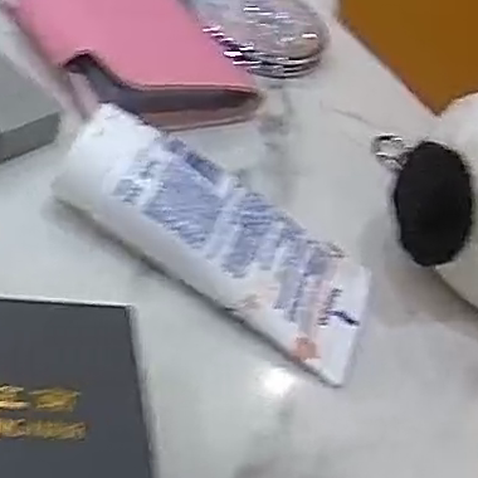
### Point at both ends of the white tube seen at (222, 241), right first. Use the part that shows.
(366, 348) and (72, 138)

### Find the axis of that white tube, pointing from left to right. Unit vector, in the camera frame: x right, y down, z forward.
x=0.81, y=0.56, z=0.17

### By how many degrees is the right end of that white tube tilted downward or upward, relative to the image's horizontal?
36° downward.

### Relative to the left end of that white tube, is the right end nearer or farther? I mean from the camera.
Farther.

